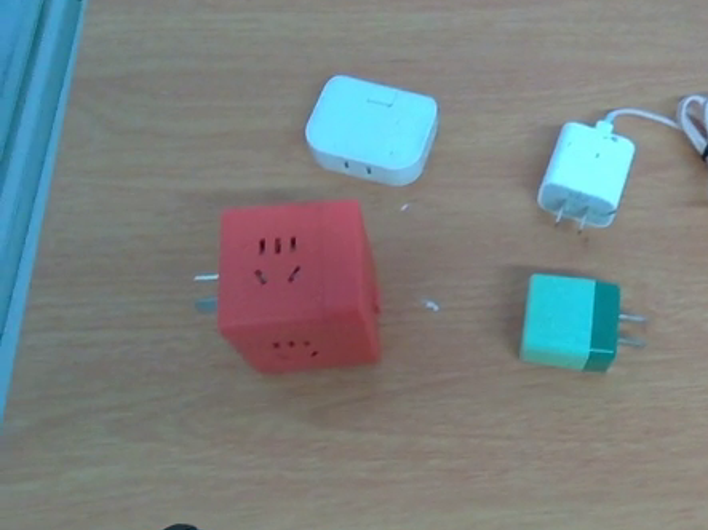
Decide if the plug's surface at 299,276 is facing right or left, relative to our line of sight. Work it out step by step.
Normal (right, down, forward): x=-0.14, y=-0.45, z=-0.88
Result: left

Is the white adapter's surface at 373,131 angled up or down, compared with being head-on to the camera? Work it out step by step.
Normal (right, down, forward): x=-0.14, y=-0.46, z=-0.87
Result: up

